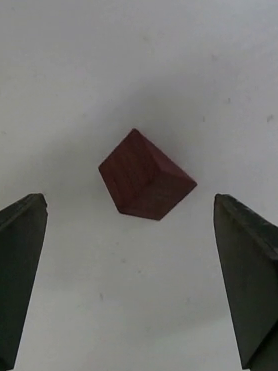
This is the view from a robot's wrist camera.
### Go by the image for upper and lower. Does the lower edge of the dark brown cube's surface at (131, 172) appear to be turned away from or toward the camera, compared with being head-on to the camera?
toward the camera

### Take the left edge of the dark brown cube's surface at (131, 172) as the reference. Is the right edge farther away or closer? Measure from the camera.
closer

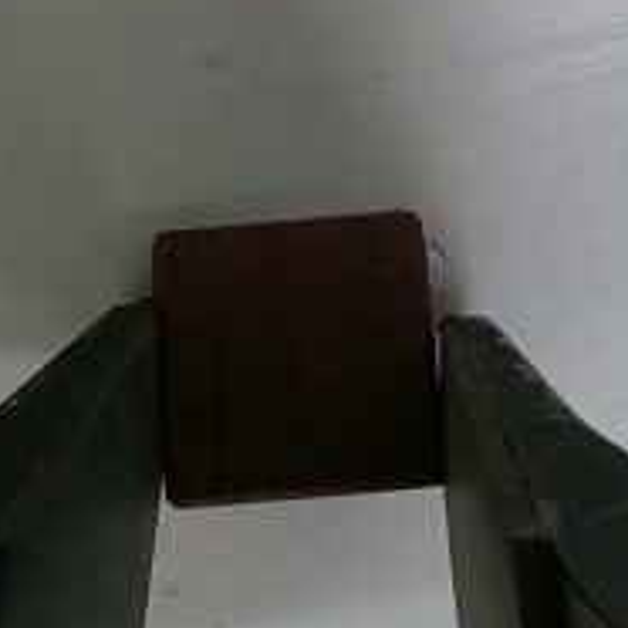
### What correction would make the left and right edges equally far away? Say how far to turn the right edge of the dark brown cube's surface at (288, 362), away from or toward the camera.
turn it away from the camera by 3°

